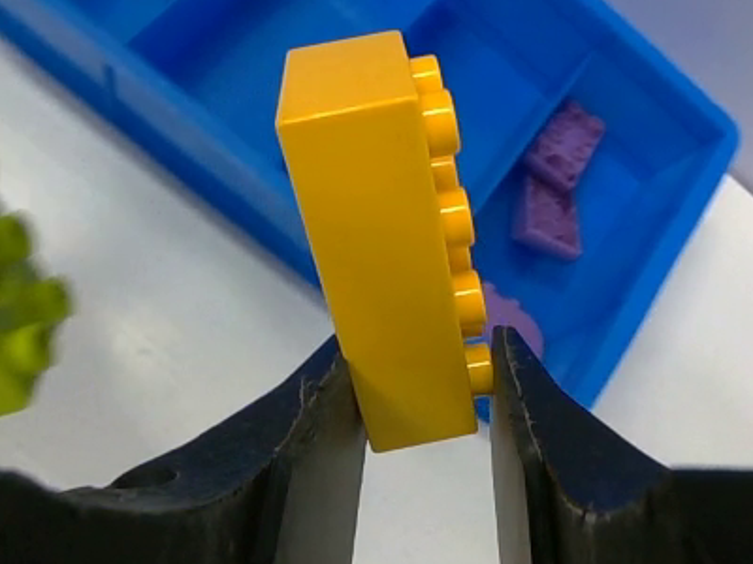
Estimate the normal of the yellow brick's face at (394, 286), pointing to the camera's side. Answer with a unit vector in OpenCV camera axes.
(0.02, 0.59, -0.80)

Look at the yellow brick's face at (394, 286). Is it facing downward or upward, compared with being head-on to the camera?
Down.

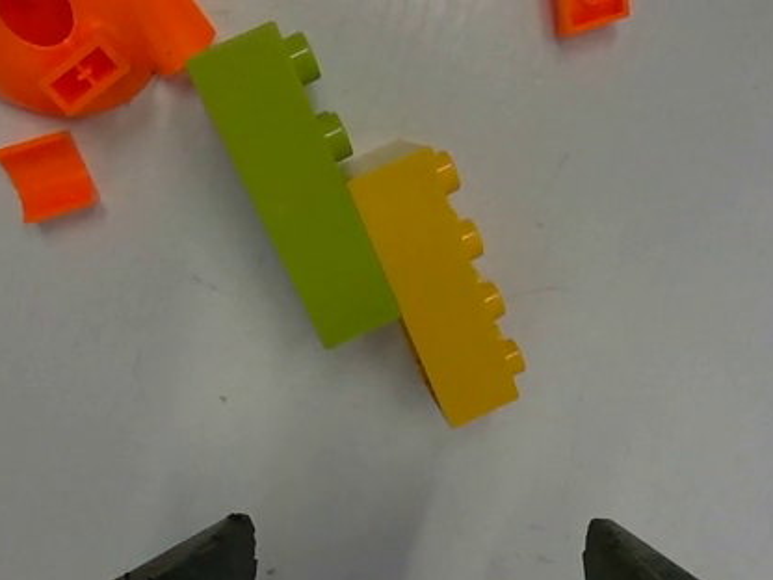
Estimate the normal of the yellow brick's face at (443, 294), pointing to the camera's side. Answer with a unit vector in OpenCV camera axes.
(0.19, 0.22, -0.96)

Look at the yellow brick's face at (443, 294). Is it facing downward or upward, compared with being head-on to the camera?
Down.

